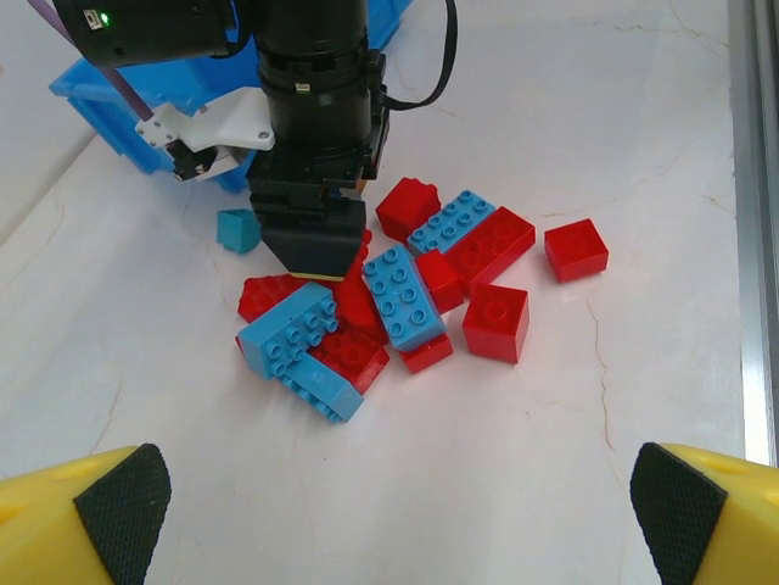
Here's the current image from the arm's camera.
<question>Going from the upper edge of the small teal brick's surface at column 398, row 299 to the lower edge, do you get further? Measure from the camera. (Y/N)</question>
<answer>N</answer>
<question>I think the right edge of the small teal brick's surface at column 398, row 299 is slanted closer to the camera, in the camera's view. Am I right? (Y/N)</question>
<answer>Y</answer>
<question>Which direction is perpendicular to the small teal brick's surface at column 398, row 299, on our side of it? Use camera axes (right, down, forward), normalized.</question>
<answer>[-0.42, -0.34, -0.84]</answer>
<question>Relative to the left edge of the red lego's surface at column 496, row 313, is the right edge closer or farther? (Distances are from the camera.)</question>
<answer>Closer.</answer>
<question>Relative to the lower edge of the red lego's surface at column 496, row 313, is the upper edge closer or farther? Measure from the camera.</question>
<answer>Farther.</answer>
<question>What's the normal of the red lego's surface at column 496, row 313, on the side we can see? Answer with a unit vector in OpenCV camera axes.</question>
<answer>[-0.34, -0.46, -0.82]</answer>
